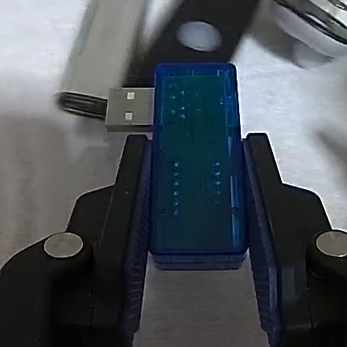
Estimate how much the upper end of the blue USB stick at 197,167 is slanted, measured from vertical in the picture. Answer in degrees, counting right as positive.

0

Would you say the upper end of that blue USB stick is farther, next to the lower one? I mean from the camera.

Yep

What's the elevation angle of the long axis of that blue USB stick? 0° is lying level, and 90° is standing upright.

9 degrees

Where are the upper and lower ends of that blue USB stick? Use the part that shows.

198,63 and 196,269

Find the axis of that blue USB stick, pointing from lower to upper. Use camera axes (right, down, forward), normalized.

(0.03, -0.95, 0.31)

